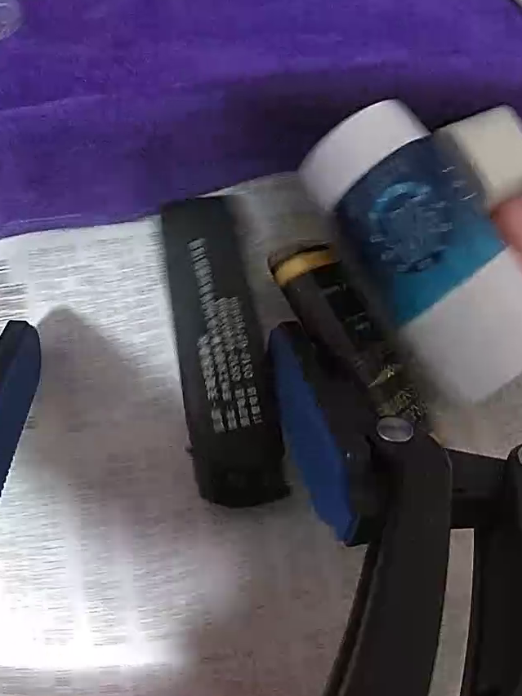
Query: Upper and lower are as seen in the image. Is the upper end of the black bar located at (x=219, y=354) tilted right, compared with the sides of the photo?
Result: no
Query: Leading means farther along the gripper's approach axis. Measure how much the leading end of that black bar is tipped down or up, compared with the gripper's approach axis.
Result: up by 46 deg
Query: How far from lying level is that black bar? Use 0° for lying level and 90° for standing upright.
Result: 1 deg
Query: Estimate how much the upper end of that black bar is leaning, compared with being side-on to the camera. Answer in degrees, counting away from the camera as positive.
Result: 11
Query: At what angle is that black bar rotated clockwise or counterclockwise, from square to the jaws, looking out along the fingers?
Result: counterclockwise by 9 deg
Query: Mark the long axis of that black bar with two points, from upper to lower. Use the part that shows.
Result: (x=194, y=199) and (x=241, y=508)
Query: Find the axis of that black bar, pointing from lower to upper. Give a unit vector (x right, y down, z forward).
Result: (-0.18, -0.97, 0.17)
